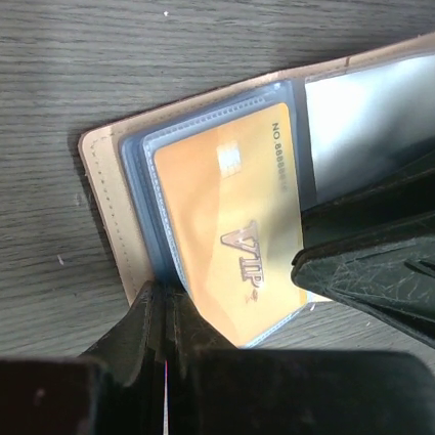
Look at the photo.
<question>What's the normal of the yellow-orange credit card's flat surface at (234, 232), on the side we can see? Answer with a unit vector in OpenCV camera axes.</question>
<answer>x=0.48, y=0.25, z=-0.84</answer>
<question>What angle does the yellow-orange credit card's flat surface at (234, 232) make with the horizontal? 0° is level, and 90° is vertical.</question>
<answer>2 degrees.</answer>
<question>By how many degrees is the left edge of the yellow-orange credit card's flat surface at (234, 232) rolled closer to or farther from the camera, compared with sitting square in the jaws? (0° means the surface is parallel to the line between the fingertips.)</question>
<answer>Closer to the camera by 22 degrees.</answer>
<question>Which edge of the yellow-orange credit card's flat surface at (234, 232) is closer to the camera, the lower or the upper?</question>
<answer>The upper edge.</answer>
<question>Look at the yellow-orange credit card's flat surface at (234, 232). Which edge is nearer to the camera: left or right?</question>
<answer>The left edge.</answer>
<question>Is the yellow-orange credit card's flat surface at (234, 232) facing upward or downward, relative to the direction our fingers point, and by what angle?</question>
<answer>Upward by 31 degrees.</answer>
